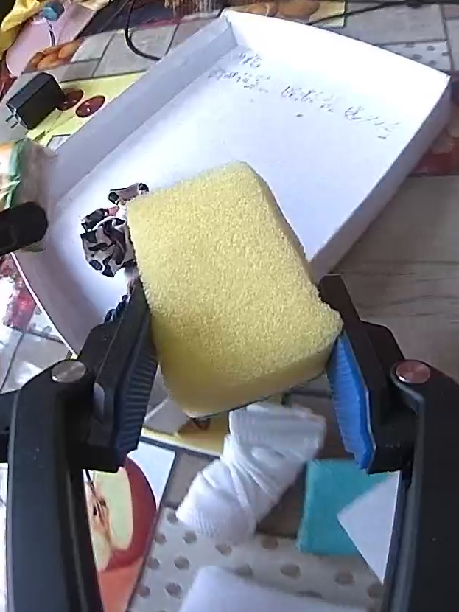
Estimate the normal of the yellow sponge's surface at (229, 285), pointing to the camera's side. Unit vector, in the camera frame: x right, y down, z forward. x=-0.17, y=-0.41, z=-0.90
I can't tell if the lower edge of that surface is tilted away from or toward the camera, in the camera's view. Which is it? toward the camera
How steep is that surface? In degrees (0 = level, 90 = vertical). 9 deg
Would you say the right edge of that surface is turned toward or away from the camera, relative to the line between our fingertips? toward the camera
